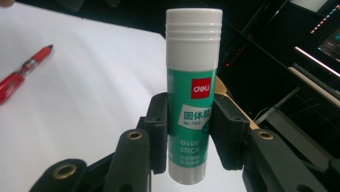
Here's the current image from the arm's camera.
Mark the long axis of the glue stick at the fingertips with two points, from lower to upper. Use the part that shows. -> 187,184 and 192,9
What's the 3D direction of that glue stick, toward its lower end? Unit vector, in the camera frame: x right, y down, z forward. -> (0.01, 0.93, 0.37)
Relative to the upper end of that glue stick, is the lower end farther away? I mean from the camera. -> Yes.
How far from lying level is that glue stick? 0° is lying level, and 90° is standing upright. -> 57°.
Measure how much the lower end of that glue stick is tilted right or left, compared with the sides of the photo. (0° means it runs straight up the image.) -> 2° left.
